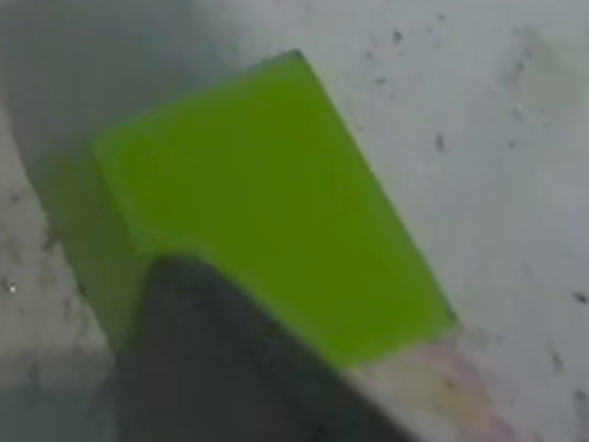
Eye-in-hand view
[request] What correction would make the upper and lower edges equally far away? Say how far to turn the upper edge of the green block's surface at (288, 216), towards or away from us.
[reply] Turn it towards us by 10°.
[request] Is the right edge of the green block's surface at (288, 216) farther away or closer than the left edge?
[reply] Farther away.
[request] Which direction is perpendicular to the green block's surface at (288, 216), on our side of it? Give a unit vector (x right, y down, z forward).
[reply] (0.37, -0.16, -0.92)
